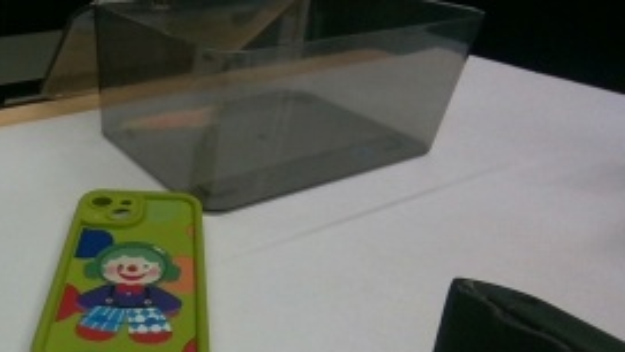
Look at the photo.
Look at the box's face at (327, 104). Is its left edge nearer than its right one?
Yes.
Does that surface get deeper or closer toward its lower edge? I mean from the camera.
Deeper.
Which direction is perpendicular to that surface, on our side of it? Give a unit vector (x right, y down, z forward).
(0.67, 0.43, -0.60)
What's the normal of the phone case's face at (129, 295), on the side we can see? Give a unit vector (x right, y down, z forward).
(0.19, -0.88, -0.43)
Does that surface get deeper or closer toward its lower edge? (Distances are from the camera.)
Closer.
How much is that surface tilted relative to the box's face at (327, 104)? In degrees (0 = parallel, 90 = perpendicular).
90 deg.
